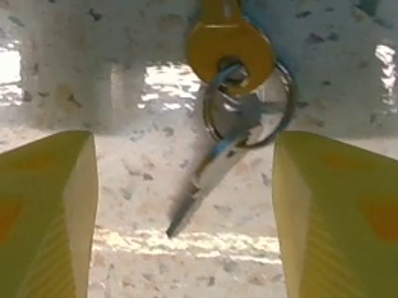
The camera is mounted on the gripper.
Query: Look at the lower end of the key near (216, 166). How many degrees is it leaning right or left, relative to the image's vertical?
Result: left by 37 degrees
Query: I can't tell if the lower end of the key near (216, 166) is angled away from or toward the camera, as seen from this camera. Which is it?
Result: away from the camera
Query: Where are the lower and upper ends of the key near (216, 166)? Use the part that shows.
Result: (165, 234) and (264, 102)
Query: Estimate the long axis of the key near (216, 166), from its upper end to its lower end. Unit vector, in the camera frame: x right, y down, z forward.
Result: x=-0.50, y=0.66, z=0.56
